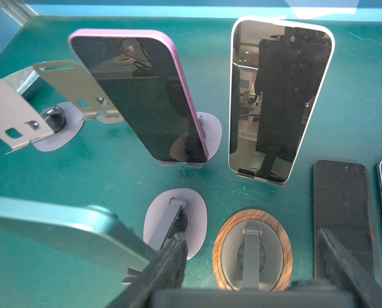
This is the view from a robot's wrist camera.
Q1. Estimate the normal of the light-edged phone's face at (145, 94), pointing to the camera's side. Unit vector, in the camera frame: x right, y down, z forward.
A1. (-0.23, 0.82, -0.53)

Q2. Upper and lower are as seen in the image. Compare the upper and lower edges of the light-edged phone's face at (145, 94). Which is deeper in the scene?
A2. Lower

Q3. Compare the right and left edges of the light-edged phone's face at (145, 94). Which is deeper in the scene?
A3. Left

